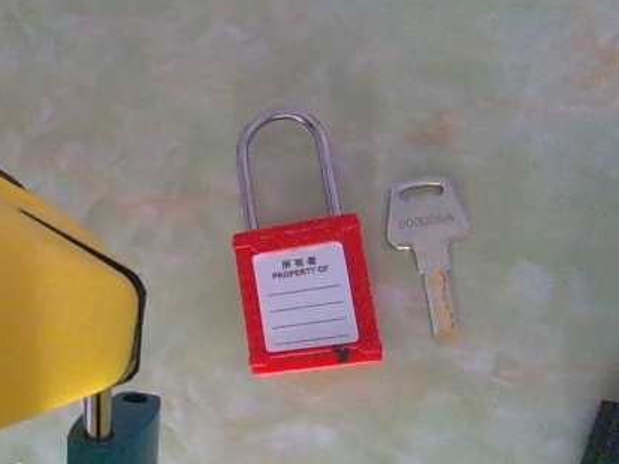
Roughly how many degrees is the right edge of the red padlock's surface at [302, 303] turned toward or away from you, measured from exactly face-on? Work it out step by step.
Normal (right, down, forward): (-0.03, -0.18, -0.98)
Result: Toward me by 2 deg
